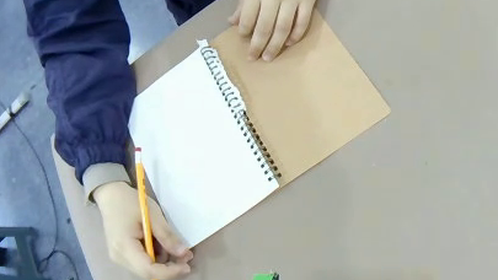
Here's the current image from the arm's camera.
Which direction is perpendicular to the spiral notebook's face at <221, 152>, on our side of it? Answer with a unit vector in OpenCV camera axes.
(-0.39, -0.24, -0.89)
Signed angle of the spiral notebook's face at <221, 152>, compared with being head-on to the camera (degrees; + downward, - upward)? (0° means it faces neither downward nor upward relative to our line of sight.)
-14
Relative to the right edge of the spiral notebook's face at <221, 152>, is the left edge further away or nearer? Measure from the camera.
further away
